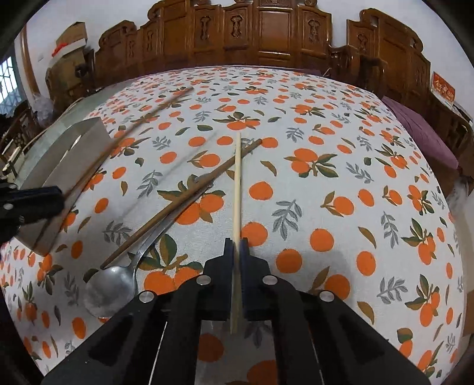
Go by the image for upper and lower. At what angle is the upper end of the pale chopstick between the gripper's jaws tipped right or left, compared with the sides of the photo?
1° right
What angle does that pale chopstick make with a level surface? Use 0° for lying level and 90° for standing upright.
2°
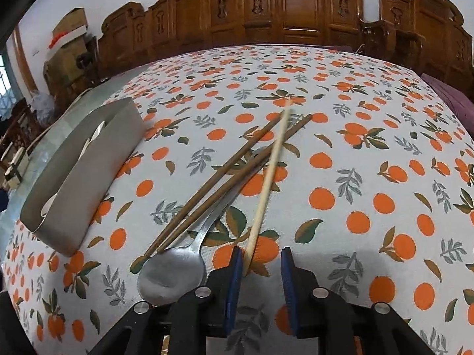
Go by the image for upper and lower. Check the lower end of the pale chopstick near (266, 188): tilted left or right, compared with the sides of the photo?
left
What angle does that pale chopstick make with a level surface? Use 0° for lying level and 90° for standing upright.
1°
